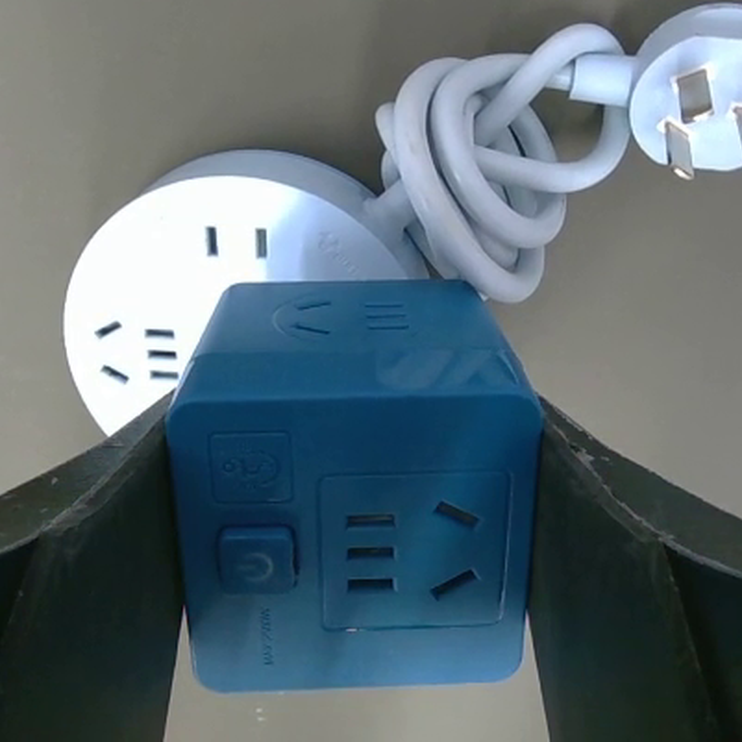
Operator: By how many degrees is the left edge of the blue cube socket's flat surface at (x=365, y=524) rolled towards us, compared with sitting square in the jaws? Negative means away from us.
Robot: 2
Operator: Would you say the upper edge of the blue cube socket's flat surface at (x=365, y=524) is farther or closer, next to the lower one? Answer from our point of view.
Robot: Closer
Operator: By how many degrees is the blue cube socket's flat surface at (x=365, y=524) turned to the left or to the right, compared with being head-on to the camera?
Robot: Right by 2 degrees
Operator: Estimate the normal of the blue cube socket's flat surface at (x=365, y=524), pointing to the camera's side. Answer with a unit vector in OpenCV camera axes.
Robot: (0.04, 0.37, -0.93)
